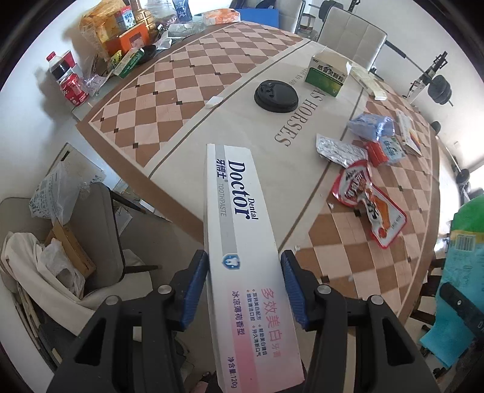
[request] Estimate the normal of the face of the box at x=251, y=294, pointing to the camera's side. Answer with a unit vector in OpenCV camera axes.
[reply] (0.20, -0.70, -0.69)
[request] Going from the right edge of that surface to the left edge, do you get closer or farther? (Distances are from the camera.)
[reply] closer
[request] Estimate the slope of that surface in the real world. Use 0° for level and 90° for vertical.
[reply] 29°
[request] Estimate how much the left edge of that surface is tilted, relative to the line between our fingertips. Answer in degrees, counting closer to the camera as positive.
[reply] 11
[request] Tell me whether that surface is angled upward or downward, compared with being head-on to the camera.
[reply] up
